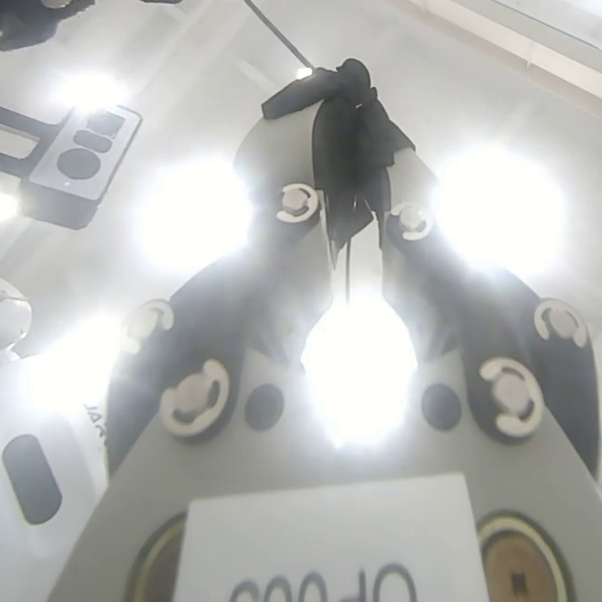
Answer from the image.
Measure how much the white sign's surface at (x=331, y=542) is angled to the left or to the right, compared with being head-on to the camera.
4° to the left

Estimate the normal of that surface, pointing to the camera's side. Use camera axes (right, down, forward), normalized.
x=-0.13, y=-0.44, z=-0.89

